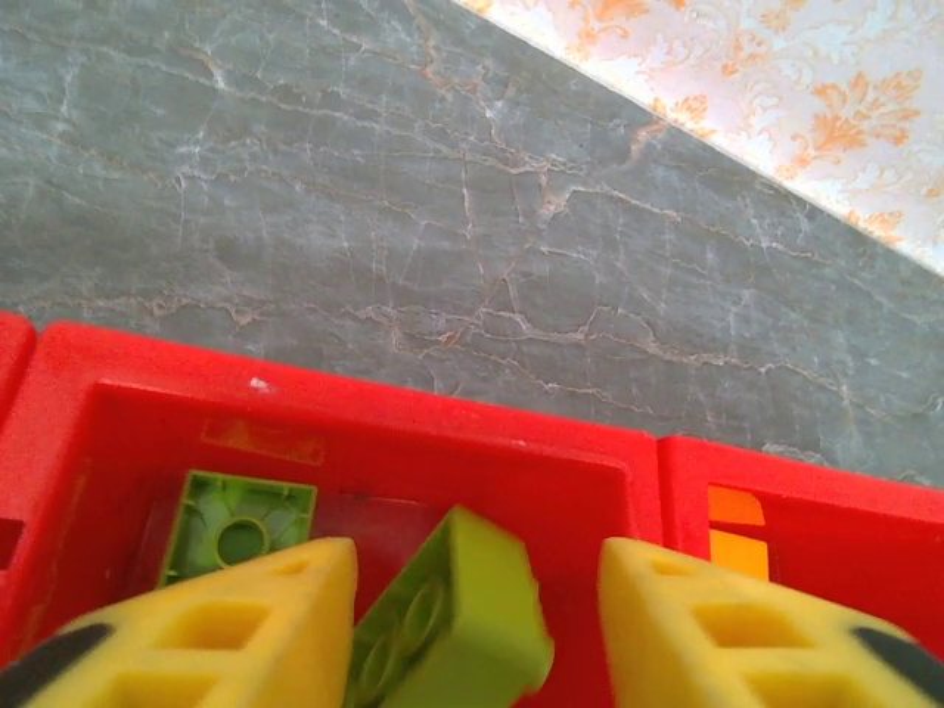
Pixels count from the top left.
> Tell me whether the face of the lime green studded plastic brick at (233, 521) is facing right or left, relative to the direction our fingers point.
Right.
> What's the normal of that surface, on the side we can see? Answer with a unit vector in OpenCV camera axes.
[0.34, -0.21, -0.92]
